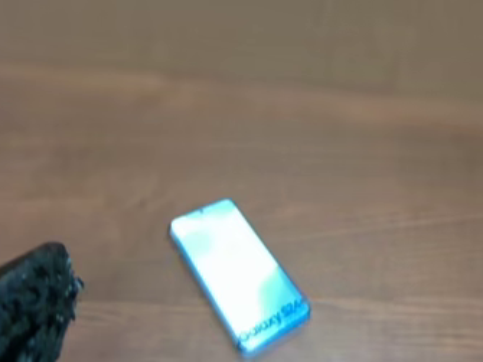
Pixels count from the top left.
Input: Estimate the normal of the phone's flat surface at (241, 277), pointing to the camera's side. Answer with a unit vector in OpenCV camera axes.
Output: [0.07, -0.69, -0.72]
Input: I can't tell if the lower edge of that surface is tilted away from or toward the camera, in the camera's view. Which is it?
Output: Toward.
